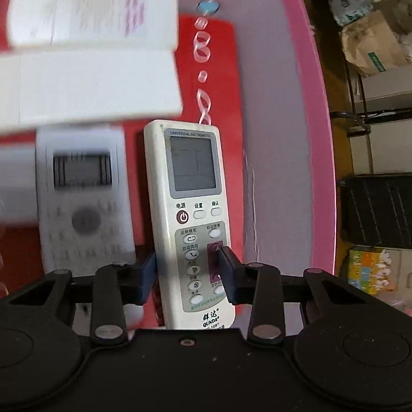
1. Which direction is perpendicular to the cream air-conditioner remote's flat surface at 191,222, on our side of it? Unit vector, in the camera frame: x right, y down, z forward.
(0.58, -0.01, -0.82)
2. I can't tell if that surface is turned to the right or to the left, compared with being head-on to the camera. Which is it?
right
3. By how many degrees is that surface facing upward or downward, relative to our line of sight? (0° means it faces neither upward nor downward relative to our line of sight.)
down by 3°
